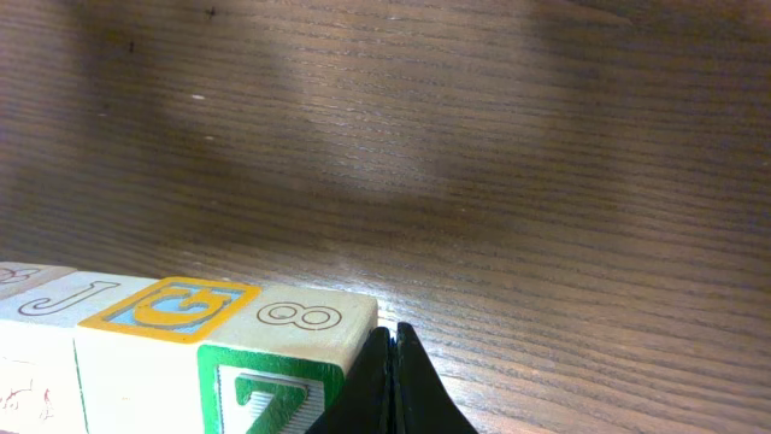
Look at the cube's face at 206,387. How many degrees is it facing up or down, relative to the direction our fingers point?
16 degrees up
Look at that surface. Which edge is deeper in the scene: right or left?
Left
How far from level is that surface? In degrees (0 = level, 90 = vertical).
10 degrees
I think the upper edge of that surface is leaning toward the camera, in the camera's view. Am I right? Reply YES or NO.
YES
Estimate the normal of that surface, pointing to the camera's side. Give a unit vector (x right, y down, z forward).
[-0.14, 0.15, -0.98]
